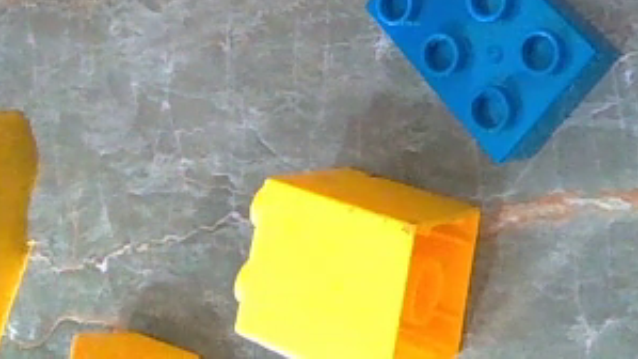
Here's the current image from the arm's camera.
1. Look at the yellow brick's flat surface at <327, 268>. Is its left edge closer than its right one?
no
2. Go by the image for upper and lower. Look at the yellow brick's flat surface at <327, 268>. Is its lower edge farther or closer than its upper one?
farther
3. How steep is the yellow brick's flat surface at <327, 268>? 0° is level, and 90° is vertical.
1°
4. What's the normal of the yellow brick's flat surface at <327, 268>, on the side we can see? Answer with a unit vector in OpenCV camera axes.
[-0.58, 0.08, -0.81]
